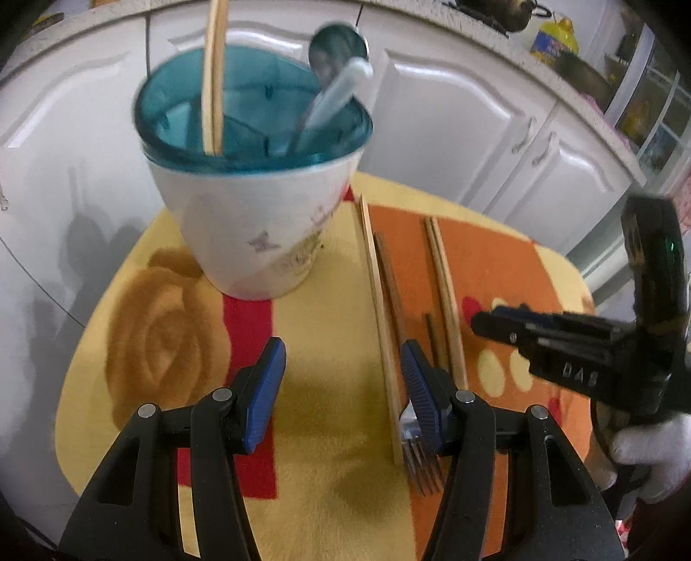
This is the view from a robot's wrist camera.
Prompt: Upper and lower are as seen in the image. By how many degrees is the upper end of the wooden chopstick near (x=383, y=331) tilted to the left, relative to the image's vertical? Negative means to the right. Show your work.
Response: Ends: upper (x=361, y=196); lower (x=399, y=465)
Result: 8

